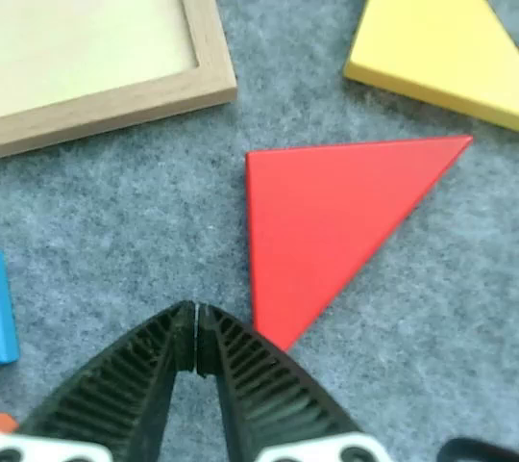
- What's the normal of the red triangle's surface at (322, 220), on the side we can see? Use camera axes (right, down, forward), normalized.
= [0.00, -0.16, -0.99]
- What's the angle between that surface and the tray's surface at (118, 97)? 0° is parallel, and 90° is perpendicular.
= 3°
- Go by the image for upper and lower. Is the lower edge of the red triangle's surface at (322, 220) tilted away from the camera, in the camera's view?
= Nope
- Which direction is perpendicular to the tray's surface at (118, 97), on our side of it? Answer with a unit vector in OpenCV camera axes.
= [0.05, -0.17, -0.98]
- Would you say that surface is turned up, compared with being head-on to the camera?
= Yep
